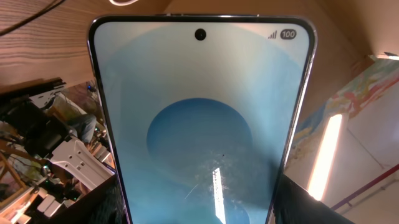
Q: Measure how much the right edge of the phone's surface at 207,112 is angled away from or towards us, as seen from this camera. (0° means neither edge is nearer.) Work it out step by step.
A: Normal (right, down, forward): x=-0.04, y=0.39, z=-0.92
Result: 0°.
